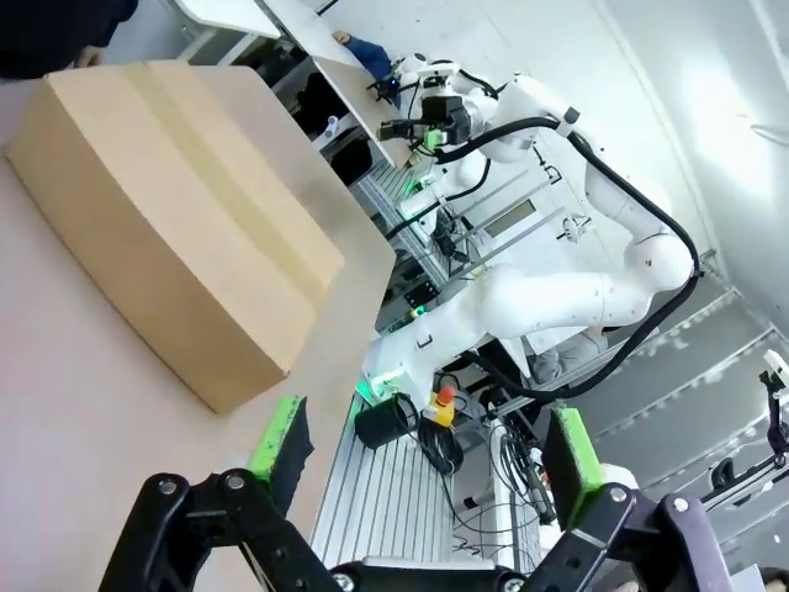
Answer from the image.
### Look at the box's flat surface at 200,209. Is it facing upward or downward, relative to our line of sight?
up

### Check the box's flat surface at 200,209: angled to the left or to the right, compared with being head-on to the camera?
right

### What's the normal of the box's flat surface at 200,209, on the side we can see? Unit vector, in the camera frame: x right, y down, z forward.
[0.80, -0.48, -0.36]

